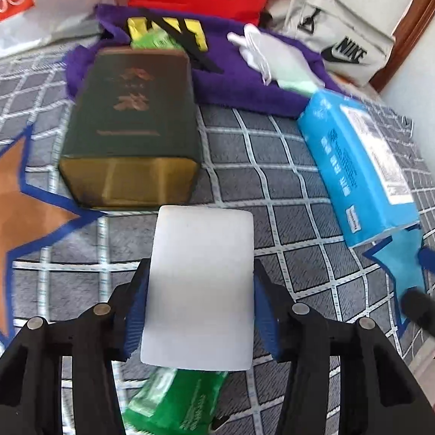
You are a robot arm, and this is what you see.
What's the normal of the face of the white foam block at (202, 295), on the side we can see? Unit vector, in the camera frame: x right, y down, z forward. (0.09, -0.35, -0.93)
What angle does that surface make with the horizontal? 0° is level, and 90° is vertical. 11 degrees
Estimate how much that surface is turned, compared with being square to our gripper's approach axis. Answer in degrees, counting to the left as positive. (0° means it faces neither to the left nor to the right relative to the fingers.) -1
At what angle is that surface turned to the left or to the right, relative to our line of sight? to the right by 2 degrees
